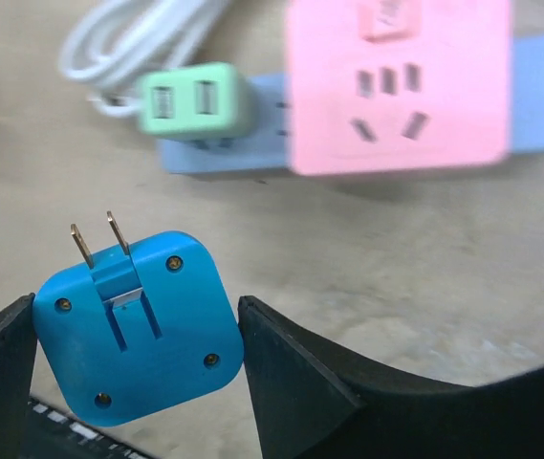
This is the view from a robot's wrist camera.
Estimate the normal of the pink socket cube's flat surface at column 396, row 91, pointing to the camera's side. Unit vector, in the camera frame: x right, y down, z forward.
(-0.14, 0.06, -0.99)

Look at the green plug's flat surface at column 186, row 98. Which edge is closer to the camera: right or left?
right

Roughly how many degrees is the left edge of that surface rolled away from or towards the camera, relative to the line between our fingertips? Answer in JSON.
{"direction": "away", "degrees": 25}

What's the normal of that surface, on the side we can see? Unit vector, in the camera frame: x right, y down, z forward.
(-0.15, 0.13, -0.98)

